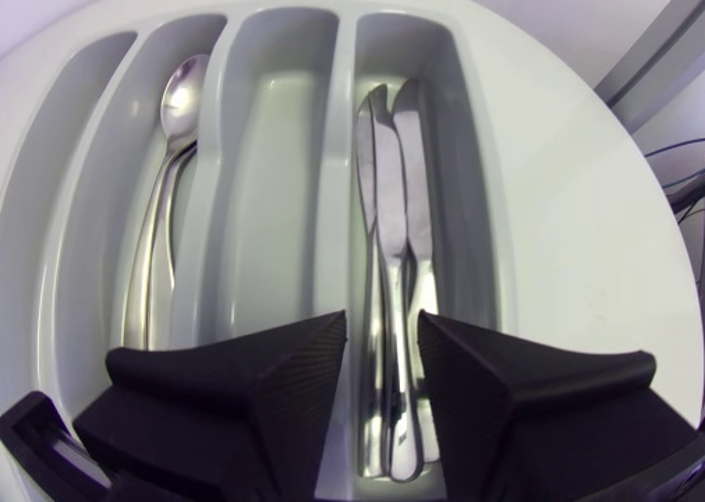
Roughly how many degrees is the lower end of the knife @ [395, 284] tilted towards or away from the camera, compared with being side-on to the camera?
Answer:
Towards by 23°
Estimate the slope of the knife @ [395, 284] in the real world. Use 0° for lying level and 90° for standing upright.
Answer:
4°
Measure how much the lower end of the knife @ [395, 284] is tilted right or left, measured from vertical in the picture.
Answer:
Right by 3°
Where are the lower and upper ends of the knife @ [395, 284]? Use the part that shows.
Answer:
[404, 480] and [383, 85]
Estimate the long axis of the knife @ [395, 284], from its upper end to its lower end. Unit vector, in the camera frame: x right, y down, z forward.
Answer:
(0.00, 0.93, -0.36)
